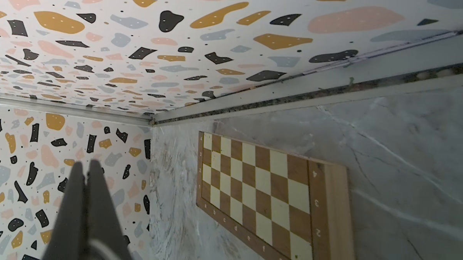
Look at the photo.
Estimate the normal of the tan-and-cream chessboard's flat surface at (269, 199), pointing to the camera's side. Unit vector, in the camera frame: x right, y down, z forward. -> (-0.82, -0.05, -0.57)
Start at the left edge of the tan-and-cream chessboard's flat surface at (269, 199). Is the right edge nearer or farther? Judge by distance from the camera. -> nearer
